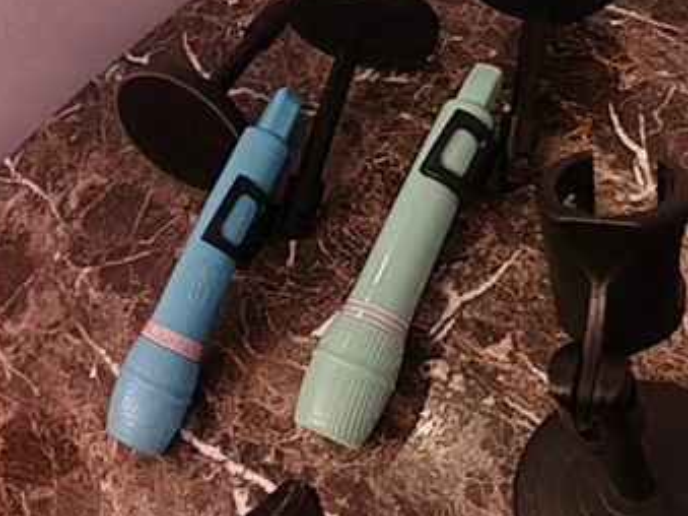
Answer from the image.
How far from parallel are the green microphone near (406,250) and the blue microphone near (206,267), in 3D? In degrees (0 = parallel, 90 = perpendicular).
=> 4 degrees.
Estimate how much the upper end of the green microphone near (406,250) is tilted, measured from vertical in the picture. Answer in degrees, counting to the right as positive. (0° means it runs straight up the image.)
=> 24
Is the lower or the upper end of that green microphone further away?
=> Upper.
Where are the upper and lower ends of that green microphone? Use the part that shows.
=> (493,66) and (325,437)
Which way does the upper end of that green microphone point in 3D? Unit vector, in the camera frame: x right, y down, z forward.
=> [0.43, -0.86, 0.27]
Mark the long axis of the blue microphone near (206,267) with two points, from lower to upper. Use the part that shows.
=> (133,448) and (293,92)
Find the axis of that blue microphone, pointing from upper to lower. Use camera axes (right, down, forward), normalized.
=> [-0.38, 0.89, -0.24]
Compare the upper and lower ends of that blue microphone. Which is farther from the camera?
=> Upper.
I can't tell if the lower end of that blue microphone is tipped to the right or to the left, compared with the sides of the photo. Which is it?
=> Left.
